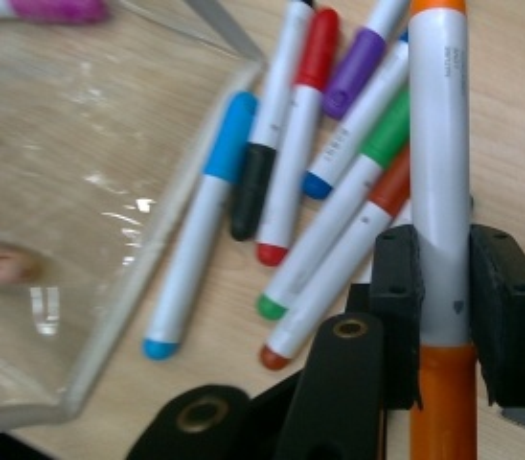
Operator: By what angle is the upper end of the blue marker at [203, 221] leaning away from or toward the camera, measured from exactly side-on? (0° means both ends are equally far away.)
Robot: 1° toward
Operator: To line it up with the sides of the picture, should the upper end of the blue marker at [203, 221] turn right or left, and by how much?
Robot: turn it 19° left
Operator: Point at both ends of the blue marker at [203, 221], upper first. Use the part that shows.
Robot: [248, 92] and [155, 359]
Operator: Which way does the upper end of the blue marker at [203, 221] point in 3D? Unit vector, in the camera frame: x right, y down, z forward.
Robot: (0.30, -0.95, 0.00)
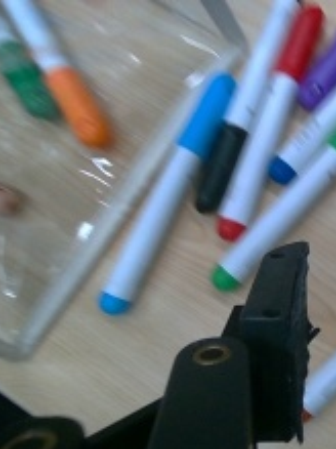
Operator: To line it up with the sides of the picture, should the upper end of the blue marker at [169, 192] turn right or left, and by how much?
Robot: turn it 27° left
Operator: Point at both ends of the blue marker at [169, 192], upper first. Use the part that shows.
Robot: [229, 75] and [108, 313]
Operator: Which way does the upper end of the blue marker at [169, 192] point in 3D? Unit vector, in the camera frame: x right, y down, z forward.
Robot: (0.43, -0.90, -0.01)
